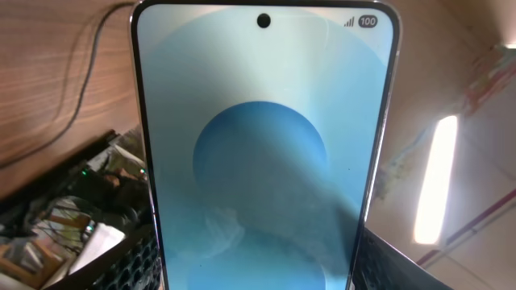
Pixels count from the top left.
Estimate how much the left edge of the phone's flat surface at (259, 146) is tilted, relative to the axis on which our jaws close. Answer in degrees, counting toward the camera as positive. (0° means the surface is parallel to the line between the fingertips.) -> 0
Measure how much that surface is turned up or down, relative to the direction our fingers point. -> 6 deg up
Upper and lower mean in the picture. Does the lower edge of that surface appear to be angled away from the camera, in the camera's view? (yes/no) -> yes
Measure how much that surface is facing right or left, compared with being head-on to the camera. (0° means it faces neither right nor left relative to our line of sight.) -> 0 deg
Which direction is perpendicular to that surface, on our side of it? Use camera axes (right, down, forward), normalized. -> (0.00, 0.34, -0.94)
